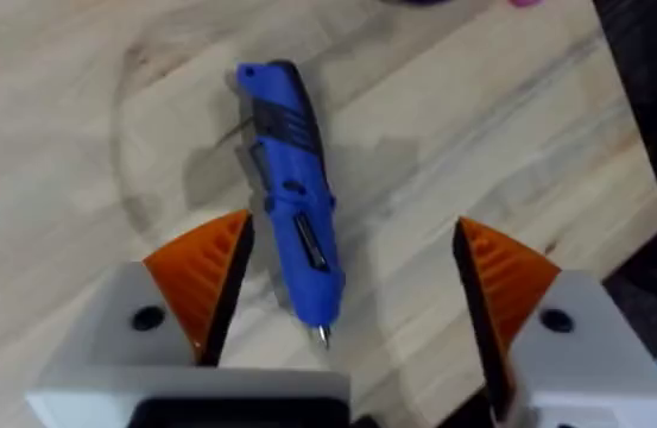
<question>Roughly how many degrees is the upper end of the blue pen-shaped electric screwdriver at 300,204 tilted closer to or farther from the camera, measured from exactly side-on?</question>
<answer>closer to the camera by 9 degrees</answer>
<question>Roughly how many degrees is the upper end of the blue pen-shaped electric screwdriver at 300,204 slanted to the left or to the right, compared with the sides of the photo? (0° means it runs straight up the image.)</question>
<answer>to the left by 11 degrees</answer>
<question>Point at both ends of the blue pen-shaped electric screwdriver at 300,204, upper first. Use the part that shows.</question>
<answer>271,59 and 328,346</answer>
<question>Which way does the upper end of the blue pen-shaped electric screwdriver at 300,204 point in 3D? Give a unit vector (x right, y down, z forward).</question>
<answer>(-0.18, -0.97, -0.17)</answer>
